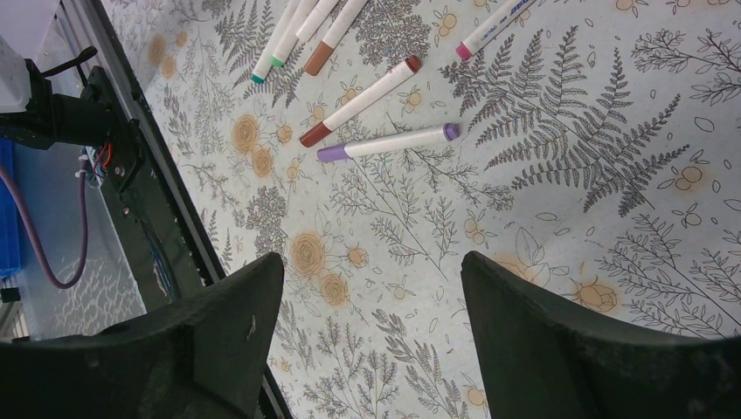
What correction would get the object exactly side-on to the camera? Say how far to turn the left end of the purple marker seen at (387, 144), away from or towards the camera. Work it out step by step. Ends: left (317, 156); right (459, 131)
Axis, right to left (right, down, forward): x=-0.84, y=0.07, z=0.54
Result: turn it towards the camera by 30 degrees
